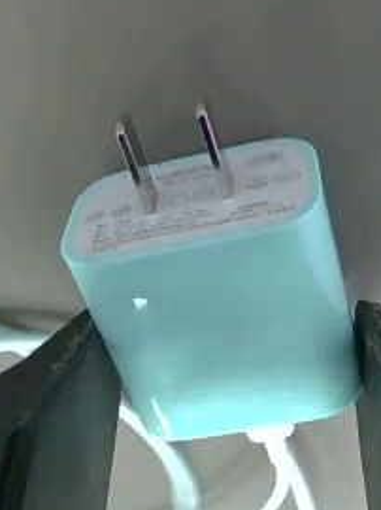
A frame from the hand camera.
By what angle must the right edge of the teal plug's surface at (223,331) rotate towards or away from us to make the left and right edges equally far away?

Turn it 2 deg away from us.

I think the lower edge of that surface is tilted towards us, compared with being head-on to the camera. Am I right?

No.

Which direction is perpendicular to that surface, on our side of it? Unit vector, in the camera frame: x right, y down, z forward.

x=-0.07, y=0.60, z=-0.80

